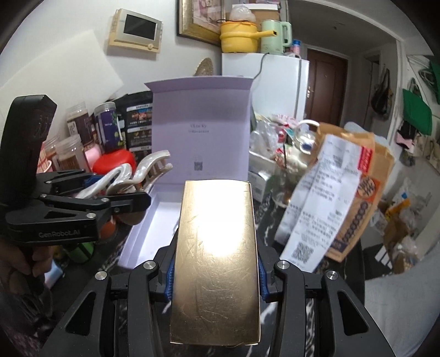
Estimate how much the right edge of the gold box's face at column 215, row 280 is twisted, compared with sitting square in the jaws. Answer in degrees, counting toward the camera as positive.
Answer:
0
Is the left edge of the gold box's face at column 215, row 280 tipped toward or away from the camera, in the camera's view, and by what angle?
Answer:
0°
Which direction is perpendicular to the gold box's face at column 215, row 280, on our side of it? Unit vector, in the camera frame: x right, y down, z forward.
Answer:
[0.03, -0.66, -0.75]
